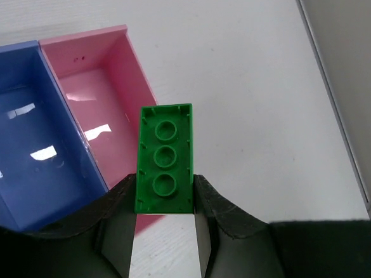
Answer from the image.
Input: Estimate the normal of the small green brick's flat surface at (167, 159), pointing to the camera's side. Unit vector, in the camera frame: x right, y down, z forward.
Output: x=-0.10, y=-0.38, z=-0.92
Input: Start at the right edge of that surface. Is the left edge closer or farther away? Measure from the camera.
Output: farther away
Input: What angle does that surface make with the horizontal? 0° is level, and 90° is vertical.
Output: 40°
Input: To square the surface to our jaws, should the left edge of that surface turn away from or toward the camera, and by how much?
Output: turn it toward the camera by 8°
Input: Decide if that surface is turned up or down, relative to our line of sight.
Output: up
